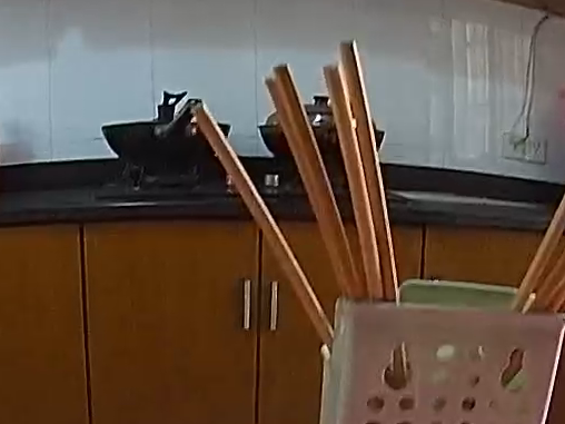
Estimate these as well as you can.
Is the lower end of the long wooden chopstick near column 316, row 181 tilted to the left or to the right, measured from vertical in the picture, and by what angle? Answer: to the right by 19°
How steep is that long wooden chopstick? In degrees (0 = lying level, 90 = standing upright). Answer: 62°
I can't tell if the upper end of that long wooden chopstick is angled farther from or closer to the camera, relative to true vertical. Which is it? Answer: closer to the camera
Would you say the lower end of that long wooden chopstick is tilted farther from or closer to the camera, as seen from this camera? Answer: farther from the camera
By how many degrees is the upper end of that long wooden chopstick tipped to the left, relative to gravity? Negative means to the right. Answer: 20
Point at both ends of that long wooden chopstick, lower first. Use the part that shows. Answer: column 354, row 298 and column 273, row 66
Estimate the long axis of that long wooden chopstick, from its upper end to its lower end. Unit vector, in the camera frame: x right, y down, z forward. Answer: [0.31, 0.88, 0.36]
